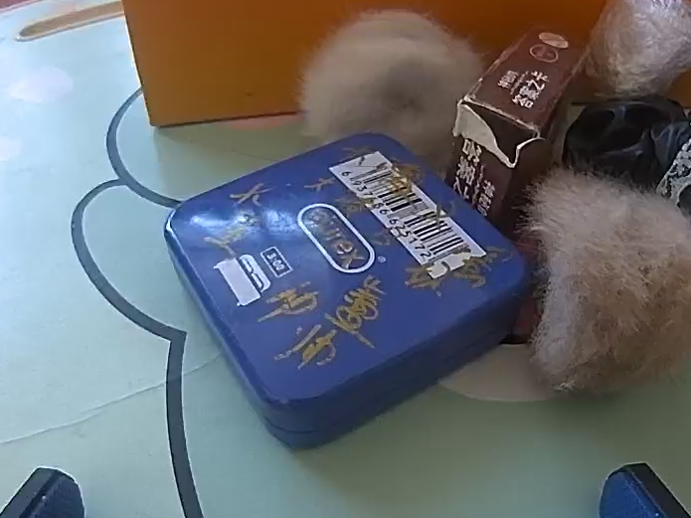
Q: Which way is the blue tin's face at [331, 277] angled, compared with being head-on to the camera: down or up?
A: up
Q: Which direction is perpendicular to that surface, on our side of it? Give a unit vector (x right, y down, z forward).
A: (-0.02, -0.65, -0.76)
